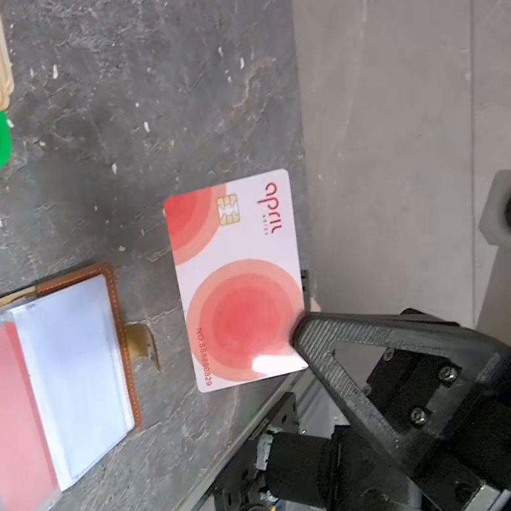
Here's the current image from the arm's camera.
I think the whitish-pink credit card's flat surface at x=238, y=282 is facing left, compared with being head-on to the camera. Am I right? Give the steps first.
Normal (right, down, forward): [0.25, 0.11, -0.96]
Result: no
